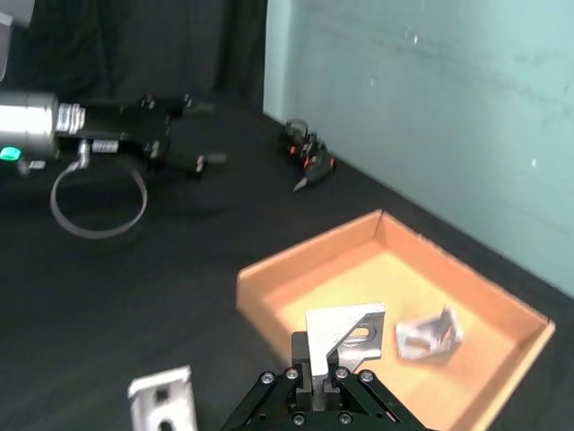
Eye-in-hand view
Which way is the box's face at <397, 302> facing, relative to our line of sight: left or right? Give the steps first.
Normal (right, down, forward): (0.14, -0.81, -0.57)
Result: right
